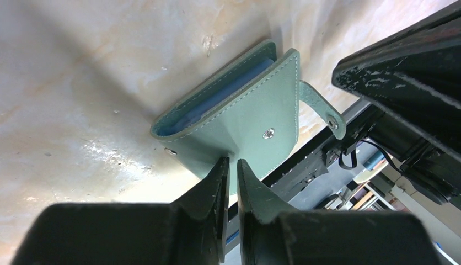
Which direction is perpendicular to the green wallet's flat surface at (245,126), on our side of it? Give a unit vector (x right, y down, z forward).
x=0.50, y=0.65, z=-0.57
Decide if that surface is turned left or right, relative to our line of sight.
right
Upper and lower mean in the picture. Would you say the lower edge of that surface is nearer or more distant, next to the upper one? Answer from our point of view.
more distant
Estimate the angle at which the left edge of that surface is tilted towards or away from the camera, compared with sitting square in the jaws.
30° towards
